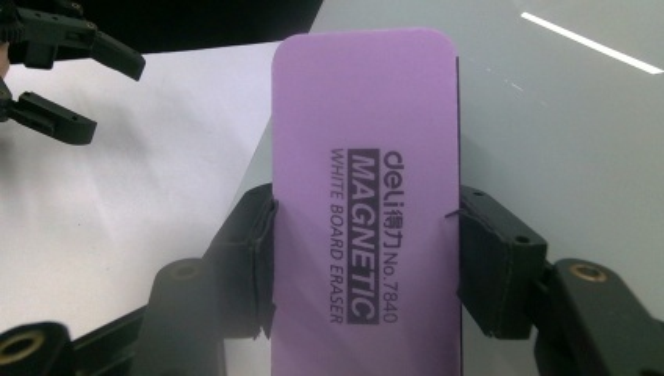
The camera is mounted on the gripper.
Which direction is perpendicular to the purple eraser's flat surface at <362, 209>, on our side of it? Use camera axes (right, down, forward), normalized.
(-0.11, -0.01, -0.99)
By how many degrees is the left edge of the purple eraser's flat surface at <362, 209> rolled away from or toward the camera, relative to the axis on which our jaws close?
7 deg away from the camera.
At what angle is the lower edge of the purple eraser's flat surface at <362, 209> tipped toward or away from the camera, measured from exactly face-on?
3 deg away from the camera.
